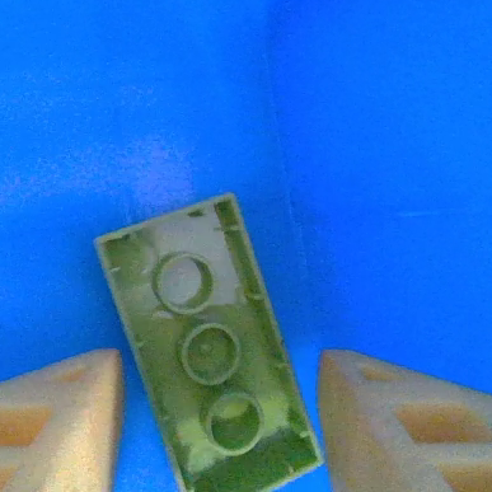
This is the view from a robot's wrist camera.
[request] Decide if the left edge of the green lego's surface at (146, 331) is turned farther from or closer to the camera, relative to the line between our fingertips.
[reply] closer to the camera
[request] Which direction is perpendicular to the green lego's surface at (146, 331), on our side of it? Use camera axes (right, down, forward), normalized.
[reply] x=0.30, y=0.05, z=-0.95
